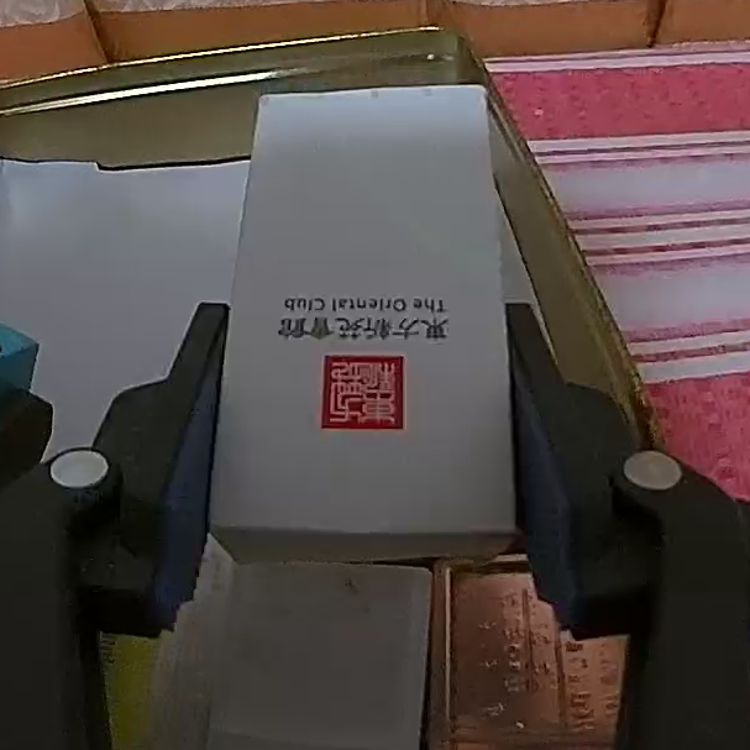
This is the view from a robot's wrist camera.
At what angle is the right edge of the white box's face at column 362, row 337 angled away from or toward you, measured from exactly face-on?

4° toward

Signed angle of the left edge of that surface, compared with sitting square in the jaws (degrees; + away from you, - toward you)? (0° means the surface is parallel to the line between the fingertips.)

4

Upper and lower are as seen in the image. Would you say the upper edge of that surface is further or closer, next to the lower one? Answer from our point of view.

further

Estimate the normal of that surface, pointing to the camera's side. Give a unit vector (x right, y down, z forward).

x=-0.04, y=-0.36, z=-0.93

